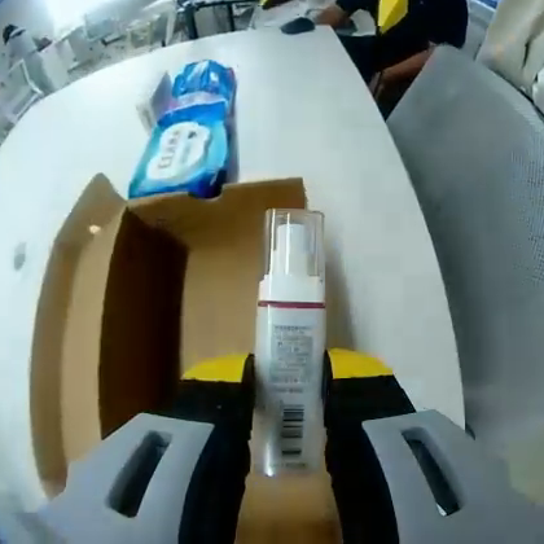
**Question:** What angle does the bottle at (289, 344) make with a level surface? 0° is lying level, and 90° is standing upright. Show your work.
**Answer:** Ends: lower (285, 476); upper (293, 208)
Axis, upper to lower (right, down, forward): (-0.05, 0.96, -0.27)
Up: (-0.10, -0.37, -0.92)
Result: 6 degrees

